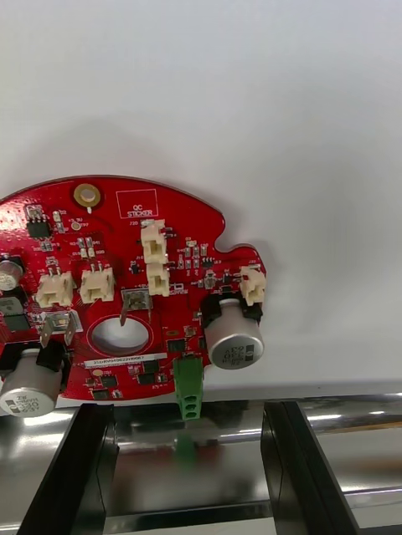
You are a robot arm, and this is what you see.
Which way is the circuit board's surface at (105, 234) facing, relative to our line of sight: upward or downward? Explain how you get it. Normal (right, down, forward): [0.13, 0.61, -0.78]
Result: Down.
